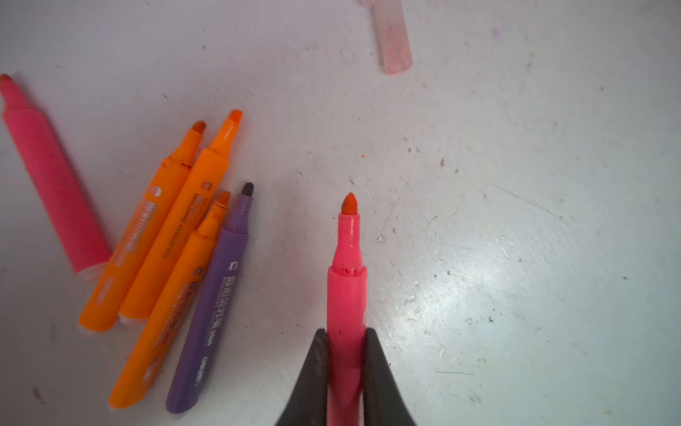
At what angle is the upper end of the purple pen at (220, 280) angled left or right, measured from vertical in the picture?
Right by 16 degrees
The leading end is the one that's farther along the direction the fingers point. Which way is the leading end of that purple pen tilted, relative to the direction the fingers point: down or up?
Up
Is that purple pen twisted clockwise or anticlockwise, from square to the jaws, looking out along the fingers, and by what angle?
Clockwise by 19 degrees
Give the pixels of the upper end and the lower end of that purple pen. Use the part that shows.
(249, 182) and (180, 413)
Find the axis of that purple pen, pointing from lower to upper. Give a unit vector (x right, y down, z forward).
[0.29, -0.96, 0.01]
